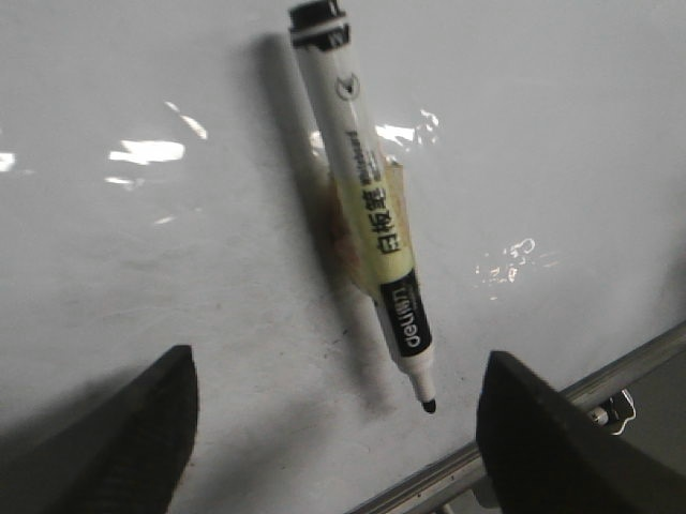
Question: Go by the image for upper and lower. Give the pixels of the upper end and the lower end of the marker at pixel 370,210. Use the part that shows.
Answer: 306,2 and 432,412

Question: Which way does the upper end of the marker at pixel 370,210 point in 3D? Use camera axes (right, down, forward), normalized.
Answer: [-0.29, -0.86, -0.41]

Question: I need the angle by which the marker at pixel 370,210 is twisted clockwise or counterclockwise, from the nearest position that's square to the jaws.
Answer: 20 degrees counterclockwise

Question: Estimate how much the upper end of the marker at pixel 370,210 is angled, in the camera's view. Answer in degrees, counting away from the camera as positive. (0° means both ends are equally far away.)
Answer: -24

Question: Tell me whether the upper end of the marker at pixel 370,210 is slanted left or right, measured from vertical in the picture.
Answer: left

